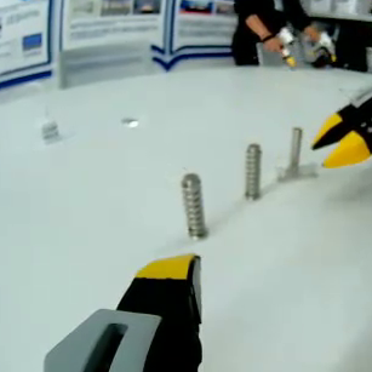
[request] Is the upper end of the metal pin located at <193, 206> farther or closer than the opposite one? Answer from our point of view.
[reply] closer
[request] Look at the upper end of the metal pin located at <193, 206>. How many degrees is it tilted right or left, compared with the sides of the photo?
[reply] 7° left
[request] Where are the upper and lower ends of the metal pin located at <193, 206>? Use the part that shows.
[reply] <190, 173> and <198, 238>
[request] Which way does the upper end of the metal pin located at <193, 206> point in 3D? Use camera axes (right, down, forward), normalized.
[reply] (-0.09, -0.85, -0.52)
